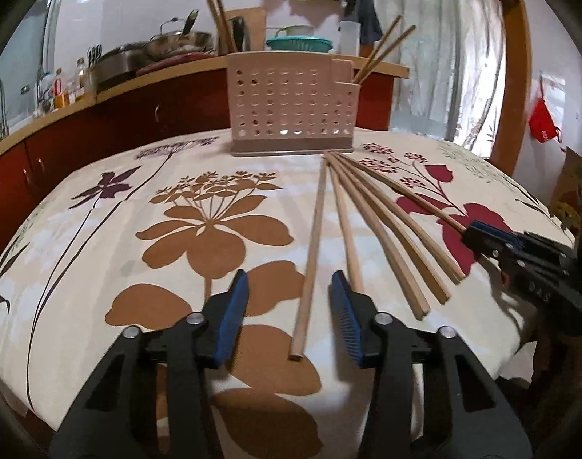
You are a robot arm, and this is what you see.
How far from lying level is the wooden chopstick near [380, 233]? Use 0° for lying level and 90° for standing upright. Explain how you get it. Ends: upper [326, 153]; lower [425, 316]
Axis, lower to upper (right, down, forward): x=-0.11, y=-0.63, z=0.77
Up: x=0.01, y=-0.78, z=-0.62
Result: 0 deg
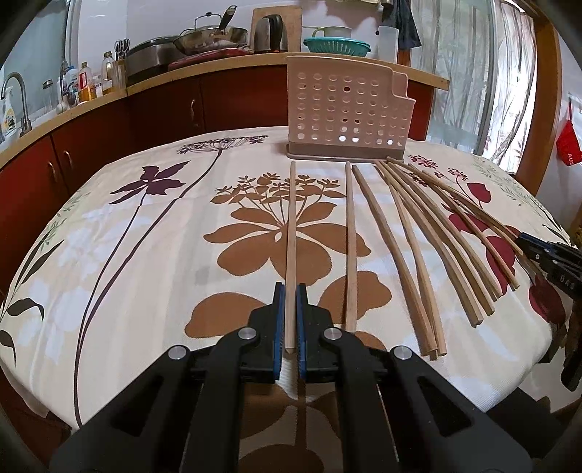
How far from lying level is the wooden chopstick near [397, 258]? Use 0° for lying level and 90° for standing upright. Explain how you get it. Ends: lower [429, 353]; upper [353, 166]
Axis, upper to lower (right, down, forward): x=-0.01, y=0.66, z=-0.75
Up: x=0.00, y=-0.75, z=-0.66
Result: 0 deg
